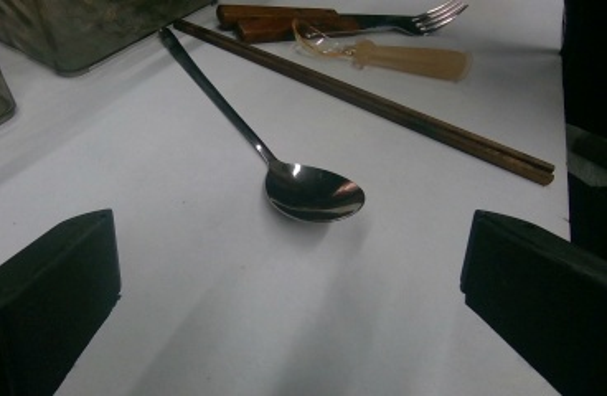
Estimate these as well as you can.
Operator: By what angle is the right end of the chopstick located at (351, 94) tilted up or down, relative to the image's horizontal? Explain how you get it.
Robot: Ends: right (552, 178); left (174, 22)
Result: 22° down
